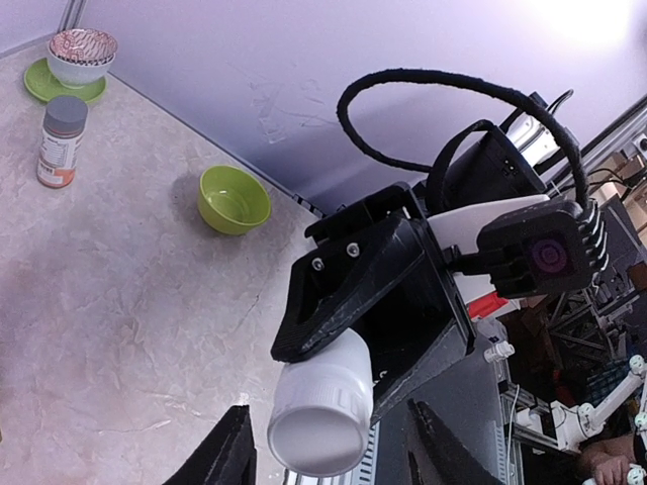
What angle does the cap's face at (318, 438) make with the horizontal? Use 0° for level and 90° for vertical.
64 degrees
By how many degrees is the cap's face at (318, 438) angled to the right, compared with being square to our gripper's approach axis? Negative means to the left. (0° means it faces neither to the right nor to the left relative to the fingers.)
-6
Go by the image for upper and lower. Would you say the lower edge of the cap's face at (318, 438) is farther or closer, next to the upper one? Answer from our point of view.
farther
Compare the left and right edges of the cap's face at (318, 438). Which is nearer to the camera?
right
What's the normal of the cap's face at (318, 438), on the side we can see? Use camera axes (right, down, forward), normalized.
(-0.10, 0.14, -0.99)
